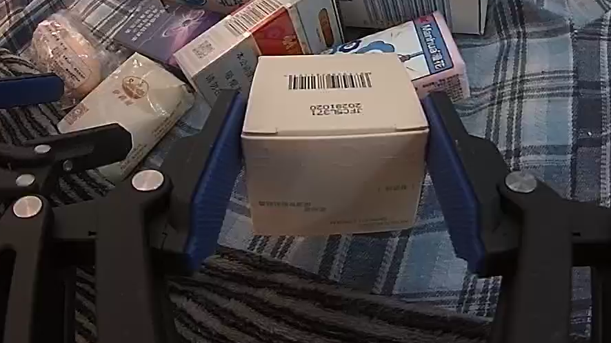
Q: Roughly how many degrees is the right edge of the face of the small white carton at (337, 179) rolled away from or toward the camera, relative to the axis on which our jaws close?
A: 0°.
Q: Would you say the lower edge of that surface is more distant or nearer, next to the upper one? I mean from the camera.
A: More distant.
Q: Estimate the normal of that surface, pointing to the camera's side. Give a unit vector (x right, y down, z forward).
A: (-0.04, 0.60, -0.80)
